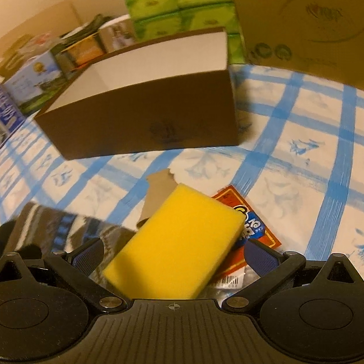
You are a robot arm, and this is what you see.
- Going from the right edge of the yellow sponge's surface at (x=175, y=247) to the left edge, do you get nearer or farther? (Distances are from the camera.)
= farther
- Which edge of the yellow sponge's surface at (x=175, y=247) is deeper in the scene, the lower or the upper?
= upper
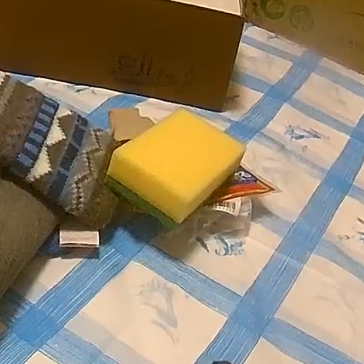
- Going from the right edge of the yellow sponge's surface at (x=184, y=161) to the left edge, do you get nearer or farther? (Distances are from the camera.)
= nearer
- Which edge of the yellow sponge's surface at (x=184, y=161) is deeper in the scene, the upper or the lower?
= upper
